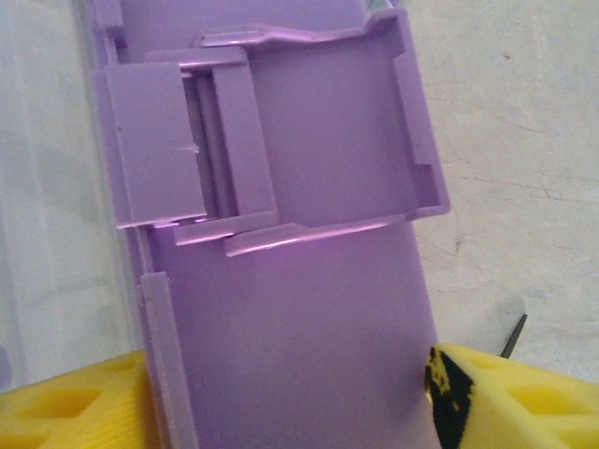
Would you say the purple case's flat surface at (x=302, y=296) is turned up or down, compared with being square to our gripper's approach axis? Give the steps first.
Normal (right, down, forward): [0.27, -0.06, -0.96]
Fingers: [-0.01, -0.44, 0.90]
Result: Up.
